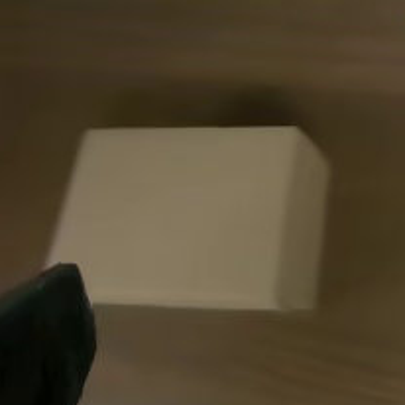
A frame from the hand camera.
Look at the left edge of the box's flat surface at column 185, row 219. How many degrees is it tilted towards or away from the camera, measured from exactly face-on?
30° away

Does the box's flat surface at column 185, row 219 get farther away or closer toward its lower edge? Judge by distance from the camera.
closer

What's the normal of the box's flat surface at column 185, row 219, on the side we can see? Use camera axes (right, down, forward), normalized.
x=-0.47, y=-0.29, z=-0.84

